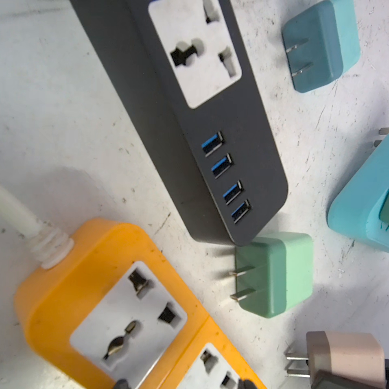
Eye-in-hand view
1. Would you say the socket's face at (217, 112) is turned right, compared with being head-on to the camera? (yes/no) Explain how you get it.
Normal (right, down, forward): [0.60, -0.04, -0.80]
Result: Yes
